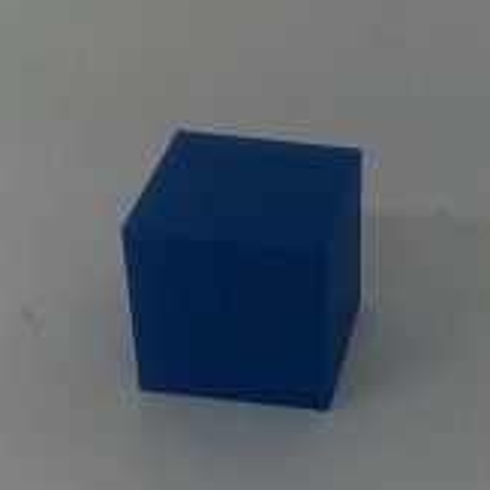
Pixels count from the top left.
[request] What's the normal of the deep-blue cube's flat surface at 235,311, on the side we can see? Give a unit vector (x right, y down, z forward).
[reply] [-0.18, 0.59, -0.79]
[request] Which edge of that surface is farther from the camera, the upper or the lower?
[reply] the lower edge
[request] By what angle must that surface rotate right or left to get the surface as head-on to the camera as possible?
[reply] turn it right by 13°
